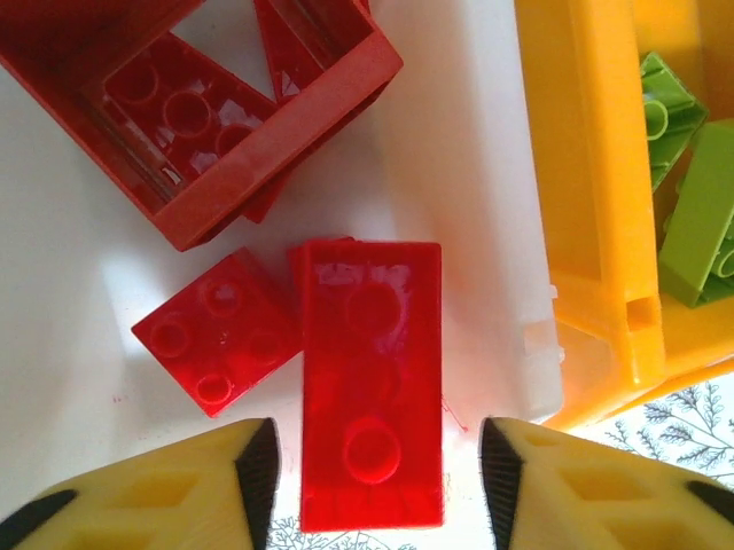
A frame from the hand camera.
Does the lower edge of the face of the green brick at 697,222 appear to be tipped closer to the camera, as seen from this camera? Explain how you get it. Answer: Normal (right, down, forward): (-0.96, 0.18, -0.23)
Result: no
